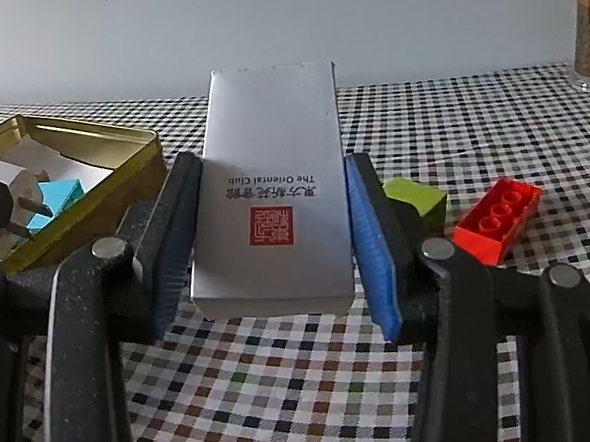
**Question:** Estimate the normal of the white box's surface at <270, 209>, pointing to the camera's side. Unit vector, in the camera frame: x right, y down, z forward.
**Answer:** (-0.04, -0.32, -0.95)

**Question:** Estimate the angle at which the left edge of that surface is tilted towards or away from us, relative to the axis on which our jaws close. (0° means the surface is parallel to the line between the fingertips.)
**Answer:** 5° away from us

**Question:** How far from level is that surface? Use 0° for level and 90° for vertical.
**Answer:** 34°

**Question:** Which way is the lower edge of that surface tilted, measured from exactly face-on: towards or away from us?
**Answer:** towards us

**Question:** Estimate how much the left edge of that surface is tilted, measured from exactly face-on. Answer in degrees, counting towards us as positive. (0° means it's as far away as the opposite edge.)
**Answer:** -5

